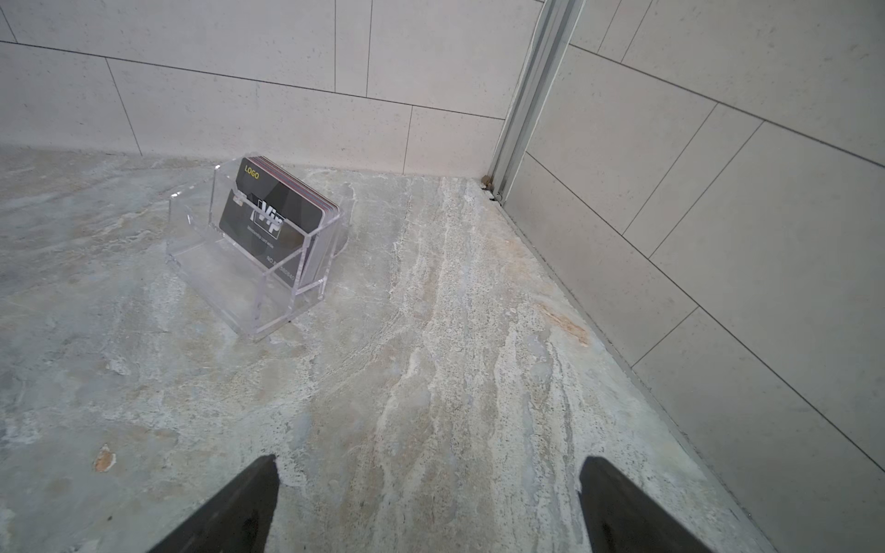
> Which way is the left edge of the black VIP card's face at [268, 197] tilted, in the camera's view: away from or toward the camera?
away
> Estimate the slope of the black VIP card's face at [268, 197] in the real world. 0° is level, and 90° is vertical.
58°
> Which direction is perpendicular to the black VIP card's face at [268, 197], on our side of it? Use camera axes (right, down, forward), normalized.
(-0.33, -0.02, -0.94)
